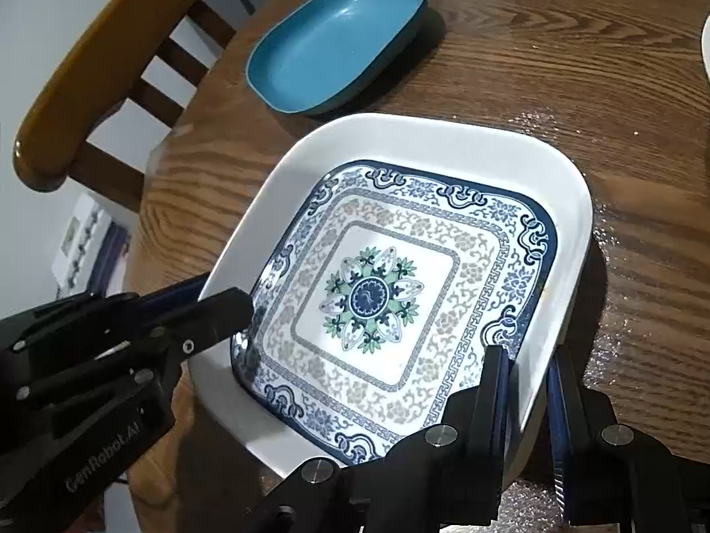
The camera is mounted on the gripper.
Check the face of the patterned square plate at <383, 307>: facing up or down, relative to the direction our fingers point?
up
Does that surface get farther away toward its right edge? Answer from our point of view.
no
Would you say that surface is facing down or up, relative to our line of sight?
up
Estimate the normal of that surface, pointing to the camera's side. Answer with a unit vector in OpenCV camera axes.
(-0.48, -0.34, -0.81)
